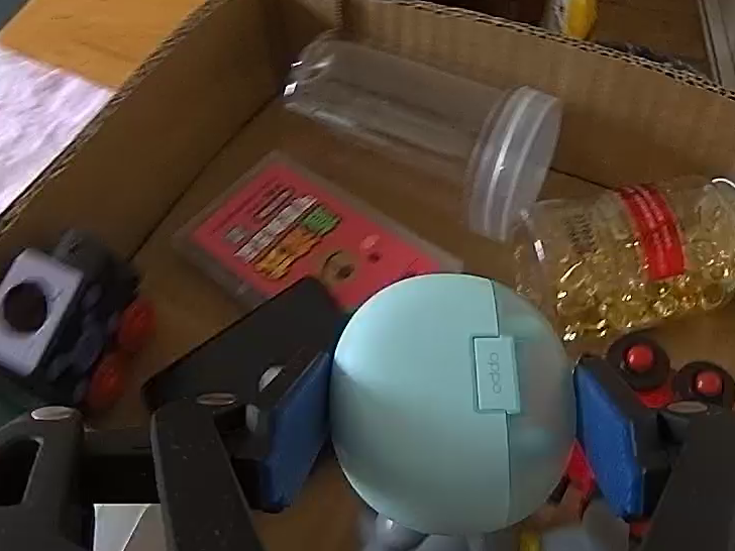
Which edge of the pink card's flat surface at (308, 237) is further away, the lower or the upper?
Upper.
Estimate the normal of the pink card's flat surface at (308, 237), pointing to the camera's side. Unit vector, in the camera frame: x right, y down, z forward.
(-0.07, -0.59, -0.80)
